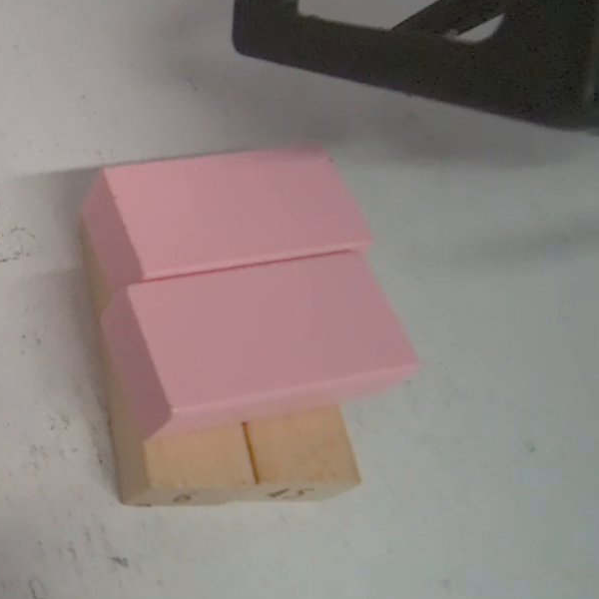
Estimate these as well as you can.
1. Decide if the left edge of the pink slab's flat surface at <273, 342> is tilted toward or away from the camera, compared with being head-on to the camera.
Toward
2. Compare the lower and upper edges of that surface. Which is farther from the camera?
Upper
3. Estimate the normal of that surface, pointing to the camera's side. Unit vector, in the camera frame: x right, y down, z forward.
(0.55, -0.48, -0.68)
